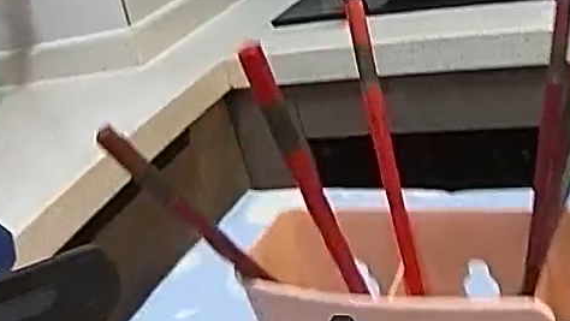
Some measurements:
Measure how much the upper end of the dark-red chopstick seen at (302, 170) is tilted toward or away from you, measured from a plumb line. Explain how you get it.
Ends: upper (246, 42); lower (363, 296)
Axis, lower to upper (right, down, forward): [-0.39, -0.82, -0.41]
Up: [-0.26, -0.87, -0.42]
Result: 0°.
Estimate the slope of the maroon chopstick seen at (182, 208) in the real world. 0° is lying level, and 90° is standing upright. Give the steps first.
Ends: right (268, 284); left (98, 129)
Axis, left to right (right, down, forward): [0.61, 0.63, 0.49]
Up: [-0.26, -0.87, -0.42]
Result: 65°.
